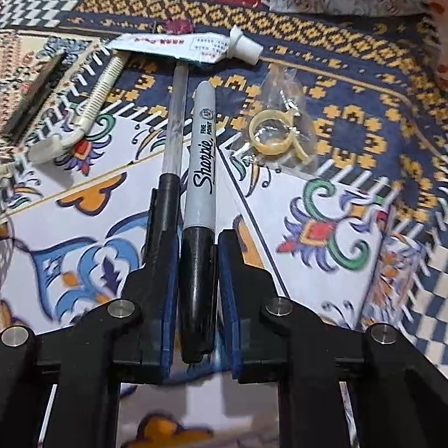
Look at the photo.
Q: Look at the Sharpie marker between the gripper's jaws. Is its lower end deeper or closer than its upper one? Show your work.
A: Ends: lower (x=196, y=363); upper (x=204, y=81)
Axis, upper to lower (right, down, forward): x=0.01, y=0.89, z=-0.46
Result: Closer
